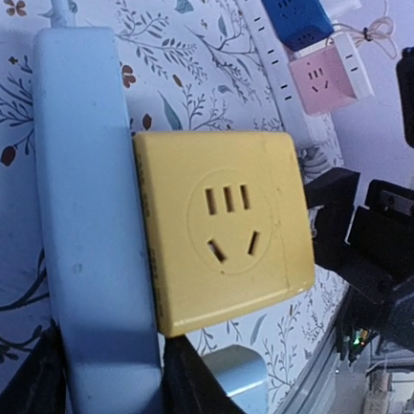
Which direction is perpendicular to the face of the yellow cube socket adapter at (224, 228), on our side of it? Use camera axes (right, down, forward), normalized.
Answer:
[0.54, -0.14, -0.83]
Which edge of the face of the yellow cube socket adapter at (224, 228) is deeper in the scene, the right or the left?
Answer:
right
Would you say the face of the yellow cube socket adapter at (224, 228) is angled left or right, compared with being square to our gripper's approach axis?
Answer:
right
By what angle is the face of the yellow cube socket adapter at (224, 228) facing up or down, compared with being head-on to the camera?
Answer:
up by 6 deg
